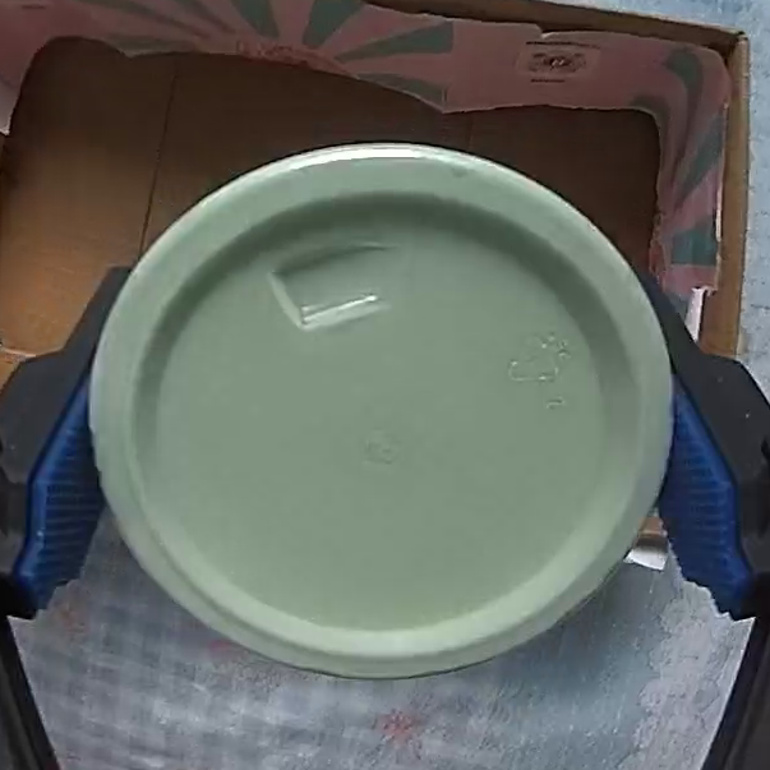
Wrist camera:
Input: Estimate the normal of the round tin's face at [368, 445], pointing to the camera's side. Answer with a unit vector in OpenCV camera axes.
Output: (0.03, 0.19, -0.98)
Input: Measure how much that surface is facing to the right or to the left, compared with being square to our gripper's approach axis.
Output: To the right by 1 deg
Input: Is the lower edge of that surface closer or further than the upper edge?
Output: Further
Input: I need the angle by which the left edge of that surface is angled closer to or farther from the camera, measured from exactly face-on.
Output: 0 deg
